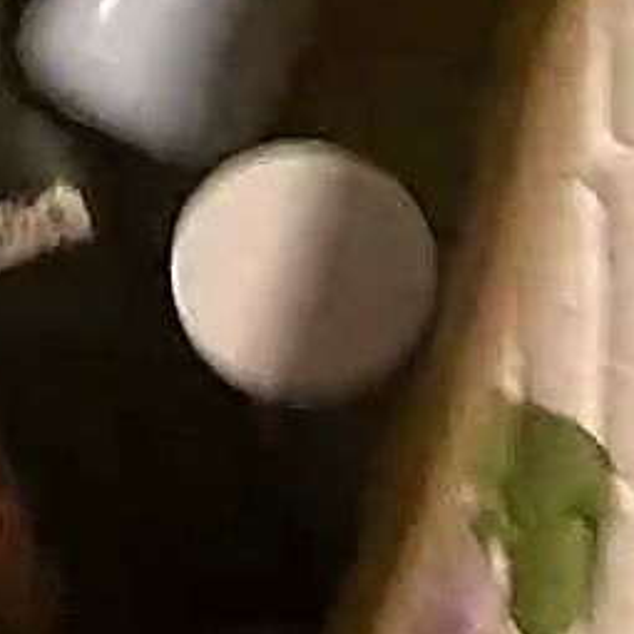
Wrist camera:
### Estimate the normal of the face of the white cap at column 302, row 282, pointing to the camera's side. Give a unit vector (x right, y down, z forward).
(-0.06, 0.08, -1.00)

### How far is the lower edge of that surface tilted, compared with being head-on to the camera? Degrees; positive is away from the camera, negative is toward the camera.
3

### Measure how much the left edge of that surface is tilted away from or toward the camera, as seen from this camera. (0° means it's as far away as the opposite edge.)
4 deg away from the camera

